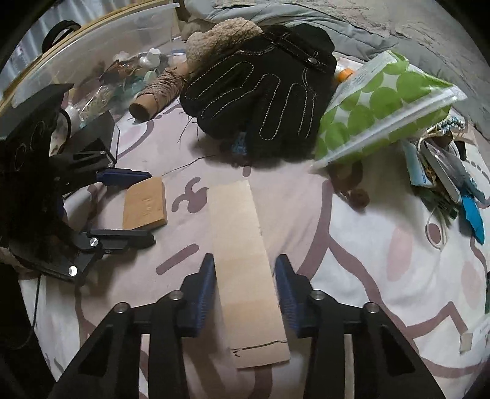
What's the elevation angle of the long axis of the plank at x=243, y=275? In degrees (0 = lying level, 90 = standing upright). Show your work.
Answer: Ends: upper x=226, y=181; lower x=263, y=367
Axis, lower to upper (right, down, forward): (-0.19, -0.81, 0.55)
Up: (-0.10, -0.55, -0.83)
Result: 0°.
